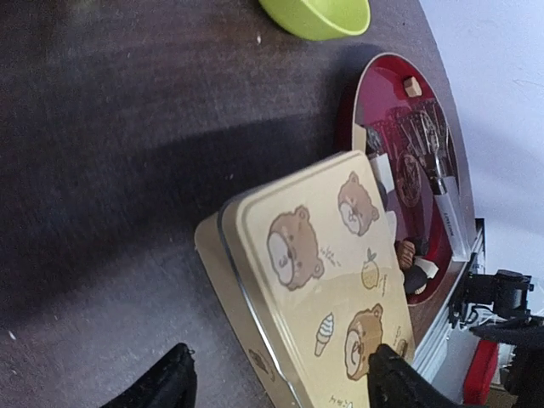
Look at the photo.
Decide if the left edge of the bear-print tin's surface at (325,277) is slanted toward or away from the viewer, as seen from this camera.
toward
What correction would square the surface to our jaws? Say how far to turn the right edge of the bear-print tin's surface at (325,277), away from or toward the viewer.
turn it toward the viewer by 41°
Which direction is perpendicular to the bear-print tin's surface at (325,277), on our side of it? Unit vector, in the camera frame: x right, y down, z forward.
[0.63, -0.10, -0.77]
